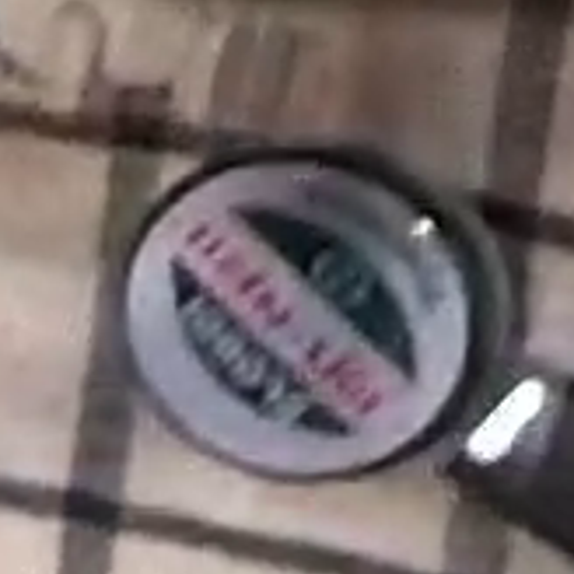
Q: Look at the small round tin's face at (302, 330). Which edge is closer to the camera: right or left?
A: the right edge
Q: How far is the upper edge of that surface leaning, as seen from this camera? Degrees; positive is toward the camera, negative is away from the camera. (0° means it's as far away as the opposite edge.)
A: 7
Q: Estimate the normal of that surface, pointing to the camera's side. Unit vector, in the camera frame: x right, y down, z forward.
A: [-0.26, 0.10, -0.96]
